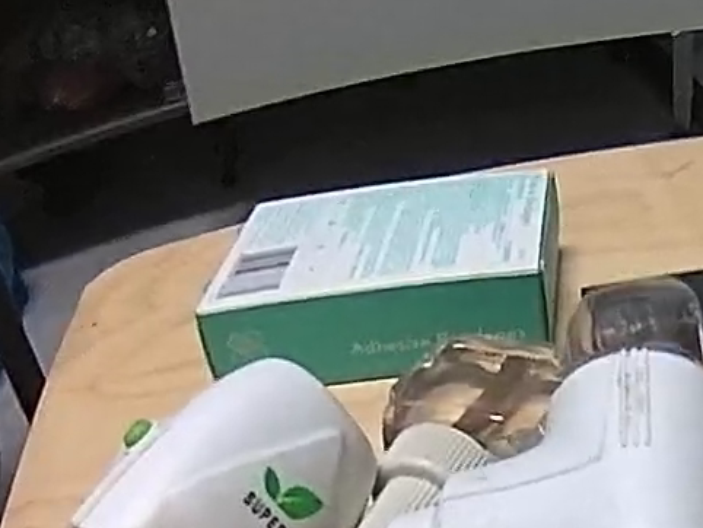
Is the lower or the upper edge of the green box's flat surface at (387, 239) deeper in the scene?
Upper.

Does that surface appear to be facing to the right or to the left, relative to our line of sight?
Left.

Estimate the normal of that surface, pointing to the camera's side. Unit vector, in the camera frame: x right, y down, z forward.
(-0.22, -0.86, -0.45)

